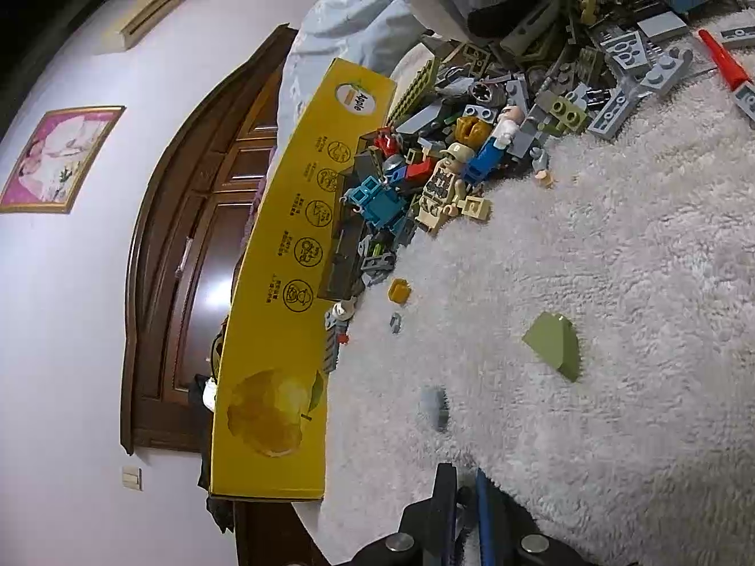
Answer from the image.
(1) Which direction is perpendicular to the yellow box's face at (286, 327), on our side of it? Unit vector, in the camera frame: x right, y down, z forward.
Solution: (0.52, -0.28, -0.81)
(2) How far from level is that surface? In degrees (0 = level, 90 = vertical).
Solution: 82°.
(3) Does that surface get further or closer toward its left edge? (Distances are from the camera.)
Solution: Closer.
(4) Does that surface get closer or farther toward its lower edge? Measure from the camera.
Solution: Closer.
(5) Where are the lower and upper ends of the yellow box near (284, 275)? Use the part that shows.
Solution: (261, 499) and (362, 64)
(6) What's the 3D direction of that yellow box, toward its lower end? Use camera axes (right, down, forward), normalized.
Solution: (-0.11, 0.91, -0.39)
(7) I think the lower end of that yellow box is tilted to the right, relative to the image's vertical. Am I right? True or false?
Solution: False.
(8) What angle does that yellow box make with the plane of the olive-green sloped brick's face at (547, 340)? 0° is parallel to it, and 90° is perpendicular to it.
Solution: 10°.
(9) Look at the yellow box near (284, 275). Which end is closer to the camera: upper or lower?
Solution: Lower.
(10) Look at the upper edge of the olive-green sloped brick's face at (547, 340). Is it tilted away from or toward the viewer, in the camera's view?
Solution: Away.
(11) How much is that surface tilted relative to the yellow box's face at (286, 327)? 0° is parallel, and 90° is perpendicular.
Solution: 88°.
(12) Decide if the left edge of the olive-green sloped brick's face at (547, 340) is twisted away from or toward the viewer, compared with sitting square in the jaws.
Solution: Away.
